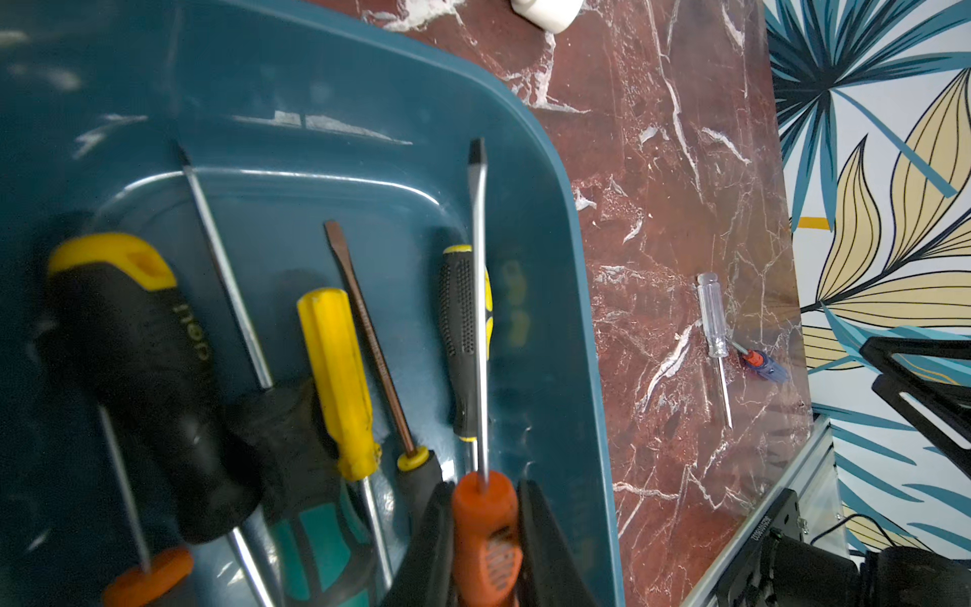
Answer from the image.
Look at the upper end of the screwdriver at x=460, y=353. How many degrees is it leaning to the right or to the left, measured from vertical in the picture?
4 degrees to the left
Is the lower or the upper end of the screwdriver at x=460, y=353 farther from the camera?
the lower end
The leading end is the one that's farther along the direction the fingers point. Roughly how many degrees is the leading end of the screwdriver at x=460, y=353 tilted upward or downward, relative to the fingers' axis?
70 degrees upward
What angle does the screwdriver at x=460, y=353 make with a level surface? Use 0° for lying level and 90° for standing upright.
7 degrees
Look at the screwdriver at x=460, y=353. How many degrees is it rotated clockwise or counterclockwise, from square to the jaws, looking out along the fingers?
4 degrees counterclockwise
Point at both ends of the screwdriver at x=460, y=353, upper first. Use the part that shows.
x=452, y=245 and x=468, y=471
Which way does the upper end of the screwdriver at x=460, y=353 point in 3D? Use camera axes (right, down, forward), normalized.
(-0.07, -0.99, -0.12)
